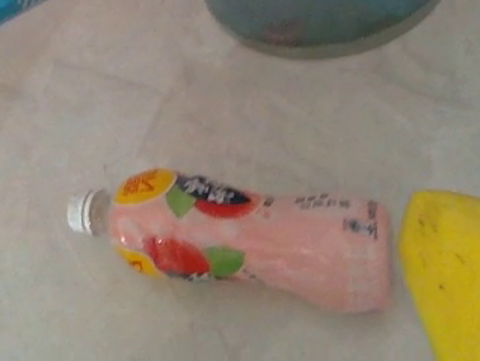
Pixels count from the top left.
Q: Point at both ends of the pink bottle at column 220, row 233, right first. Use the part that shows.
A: column 390, row 269 and column 69, row 201
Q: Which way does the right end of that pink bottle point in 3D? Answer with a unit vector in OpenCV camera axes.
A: x=0.97, y=0.13, z=-0.23
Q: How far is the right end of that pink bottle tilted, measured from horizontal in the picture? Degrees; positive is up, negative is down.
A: -12
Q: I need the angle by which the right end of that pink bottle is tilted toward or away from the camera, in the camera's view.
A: 15 degrees toward
